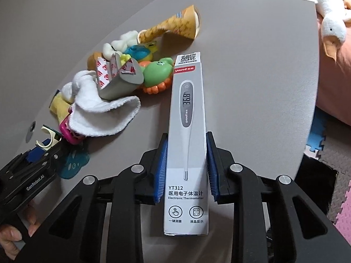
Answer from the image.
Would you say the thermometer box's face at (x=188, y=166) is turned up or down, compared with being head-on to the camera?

Up.

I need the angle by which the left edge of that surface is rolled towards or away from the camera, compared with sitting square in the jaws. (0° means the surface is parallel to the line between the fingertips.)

Away by 10 degrees.

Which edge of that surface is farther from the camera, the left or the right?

Left.

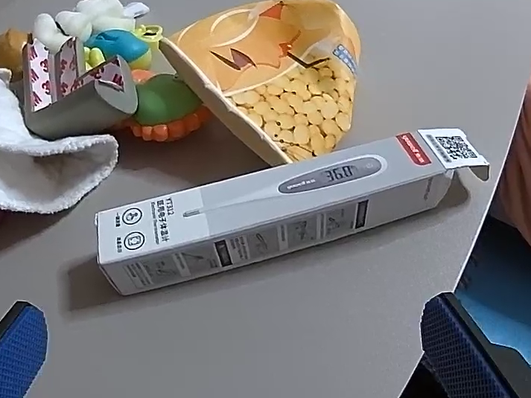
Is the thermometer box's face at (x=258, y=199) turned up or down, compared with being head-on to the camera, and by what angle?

Up by 39 degrees.

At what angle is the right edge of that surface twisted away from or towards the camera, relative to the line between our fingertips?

Towards by 9 degrees.

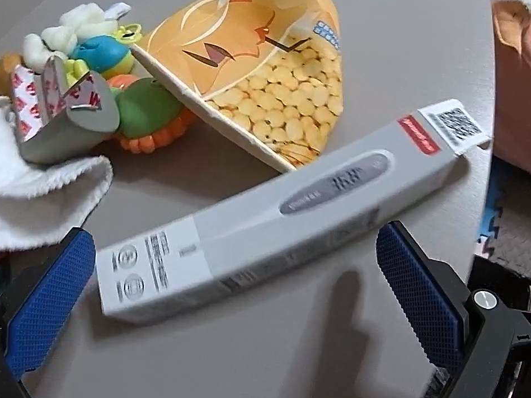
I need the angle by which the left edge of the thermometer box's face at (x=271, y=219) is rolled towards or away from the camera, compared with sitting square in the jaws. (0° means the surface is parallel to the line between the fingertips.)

Away by 14 degrees.

